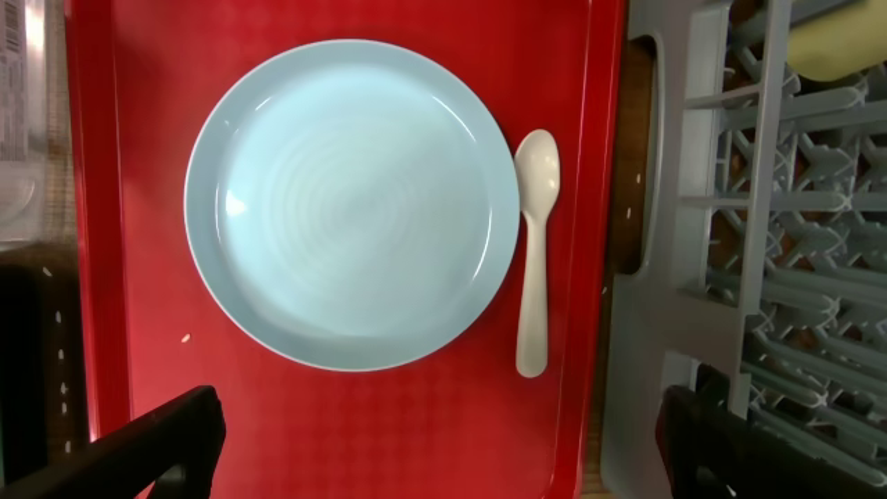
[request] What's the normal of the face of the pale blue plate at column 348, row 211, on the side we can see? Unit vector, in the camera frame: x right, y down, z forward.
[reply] [0.16, 0.13, -0.98]
